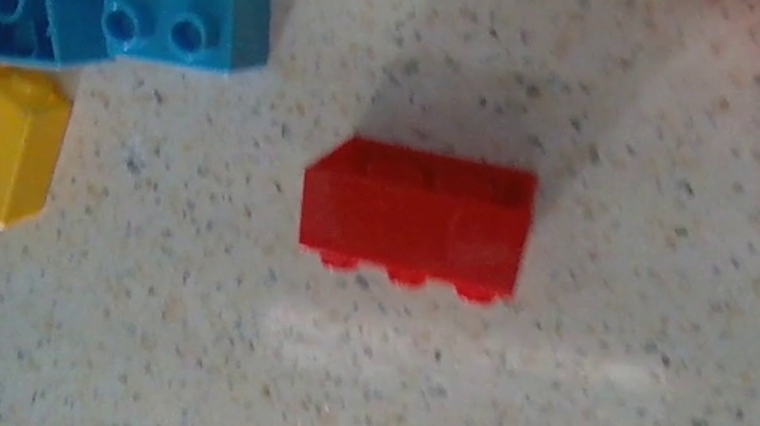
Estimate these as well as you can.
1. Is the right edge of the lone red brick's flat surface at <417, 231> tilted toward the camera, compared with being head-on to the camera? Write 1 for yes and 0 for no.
1
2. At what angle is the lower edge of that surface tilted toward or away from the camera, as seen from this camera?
away by 19°
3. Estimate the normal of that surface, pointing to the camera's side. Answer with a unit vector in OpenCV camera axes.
x=-0.26, y=0.29, z=-0.92
